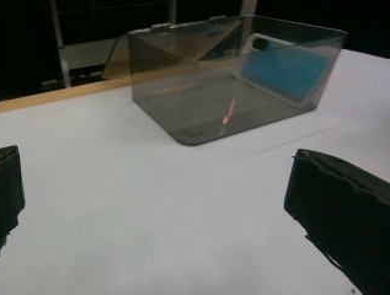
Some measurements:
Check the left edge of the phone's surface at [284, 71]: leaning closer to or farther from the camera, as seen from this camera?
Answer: closer
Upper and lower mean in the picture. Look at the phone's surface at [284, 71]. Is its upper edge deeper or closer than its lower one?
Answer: closer
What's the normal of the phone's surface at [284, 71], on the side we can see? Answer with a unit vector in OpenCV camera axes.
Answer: x=0.55, y=0.52, z=-0.65
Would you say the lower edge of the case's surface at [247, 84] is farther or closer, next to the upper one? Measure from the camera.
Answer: farther
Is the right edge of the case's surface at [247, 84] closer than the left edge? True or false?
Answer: false
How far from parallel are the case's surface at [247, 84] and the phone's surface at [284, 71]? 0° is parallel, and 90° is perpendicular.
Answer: 1 deg
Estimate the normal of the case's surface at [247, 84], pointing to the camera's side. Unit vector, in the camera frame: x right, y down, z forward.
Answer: x=0.54, y=0.53, z=-0.66
